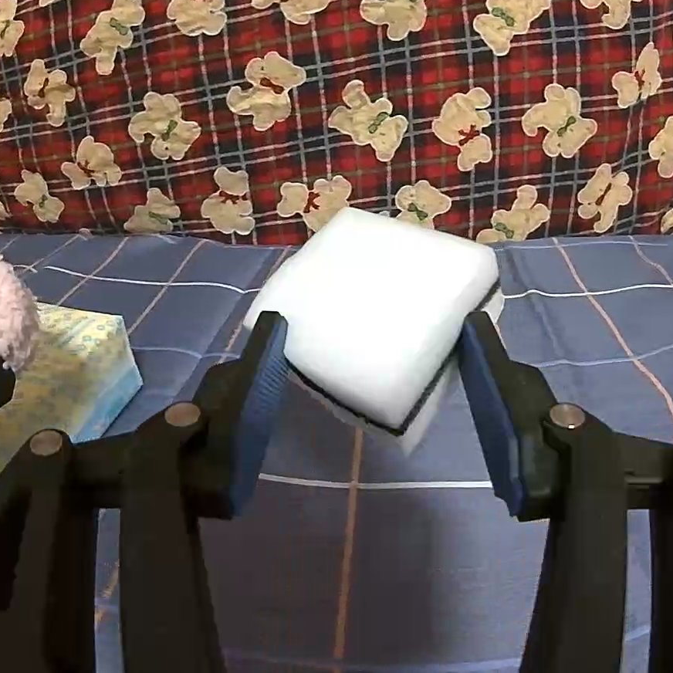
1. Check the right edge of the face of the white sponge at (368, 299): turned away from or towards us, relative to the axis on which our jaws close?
Towards.
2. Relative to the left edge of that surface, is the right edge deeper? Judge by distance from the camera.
No.
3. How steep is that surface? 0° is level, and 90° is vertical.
24 degrees.
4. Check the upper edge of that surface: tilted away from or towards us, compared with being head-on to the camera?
Away.
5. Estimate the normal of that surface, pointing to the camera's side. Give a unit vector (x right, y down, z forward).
x=-0.28, y=-0.55, z=-0.79
